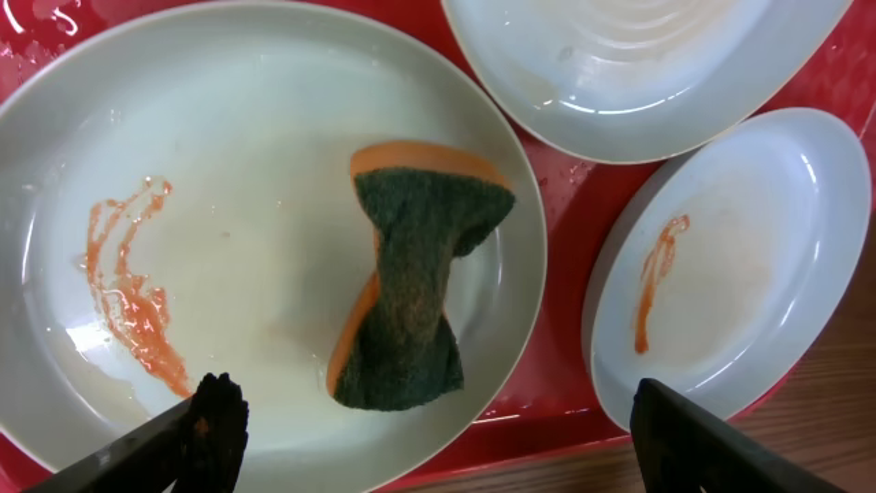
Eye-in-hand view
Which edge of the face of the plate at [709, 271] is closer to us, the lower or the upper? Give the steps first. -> Normal (right, down, forward): [0.32, 0.37, -0.87]
Result: the upper edge
